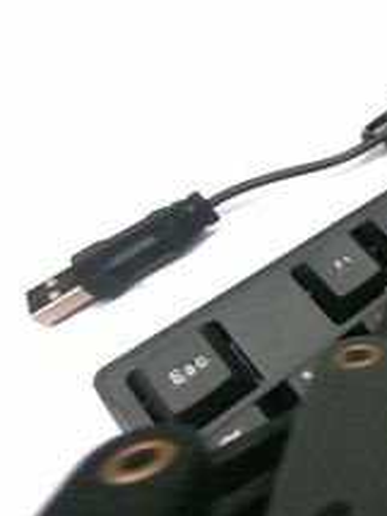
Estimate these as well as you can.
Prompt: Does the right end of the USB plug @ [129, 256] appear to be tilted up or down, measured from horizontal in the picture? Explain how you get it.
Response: Ends: right [210, 206]; left [31, 315]
Result: Up.

